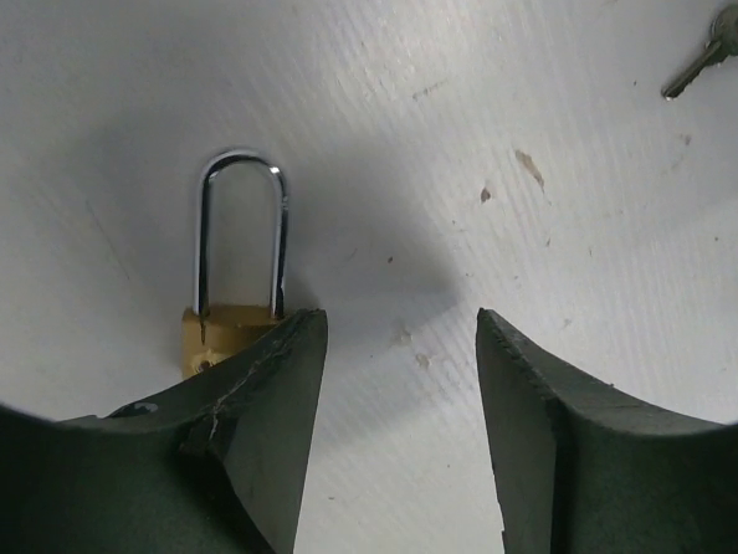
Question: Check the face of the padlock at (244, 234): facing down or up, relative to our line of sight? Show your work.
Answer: Normal (right, down, forward): [0.18, 0.40, -0.90]
Result: down

